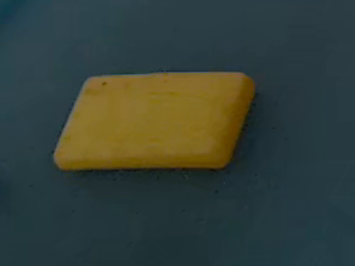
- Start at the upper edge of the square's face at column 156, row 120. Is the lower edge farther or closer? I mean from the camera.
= closer
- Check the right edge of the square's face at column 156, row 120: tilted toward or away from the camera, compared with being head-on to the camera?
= toward
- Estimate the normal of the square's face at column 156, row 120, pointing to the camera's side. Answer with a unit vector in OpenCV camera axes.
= x=-0.47, y=-0.48, z=-0.74
